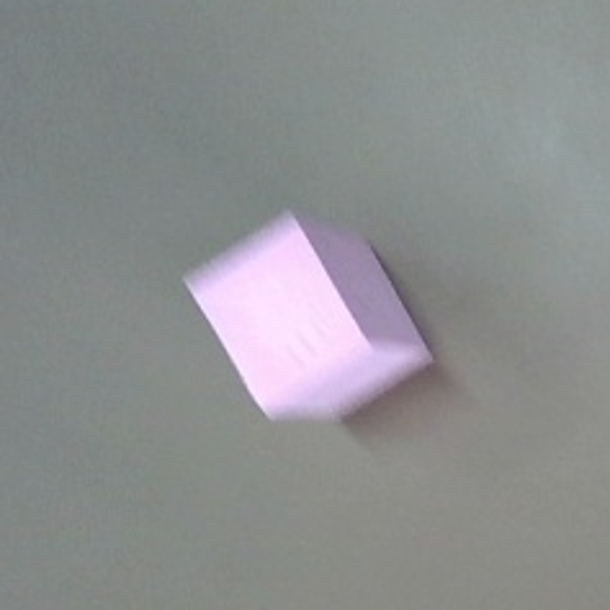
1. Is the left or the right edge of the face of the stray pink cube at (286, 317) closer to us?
right
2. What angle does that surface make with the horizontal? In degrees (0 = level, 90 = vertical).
0°
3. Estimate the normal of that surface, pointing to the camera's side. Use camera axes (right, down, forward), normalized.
(-0.52, -0.09, -0.85)
